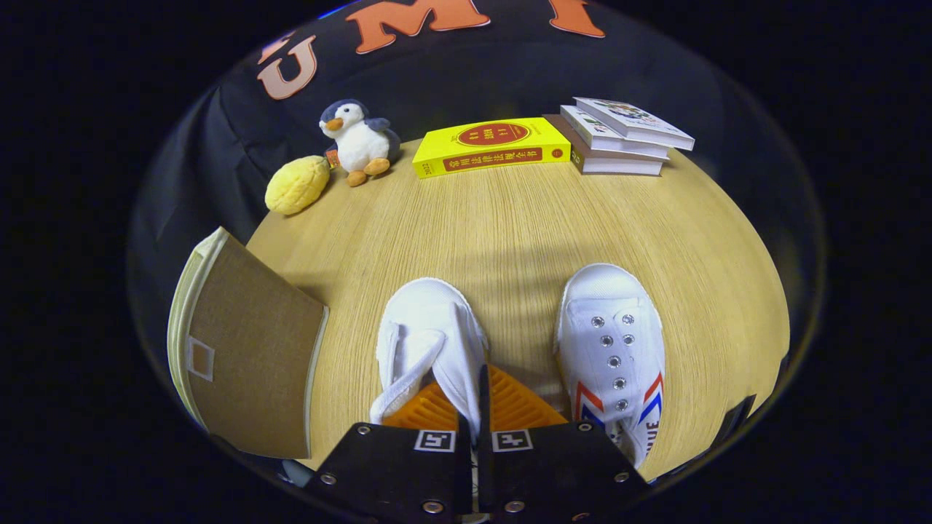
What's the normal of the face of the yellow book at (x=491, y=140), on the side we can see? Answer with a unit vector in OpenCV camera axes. x=-0.22, y=-0.56, z=-0.80
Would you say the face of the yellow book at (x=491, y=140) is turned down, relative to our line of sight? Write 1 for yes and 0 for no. 0
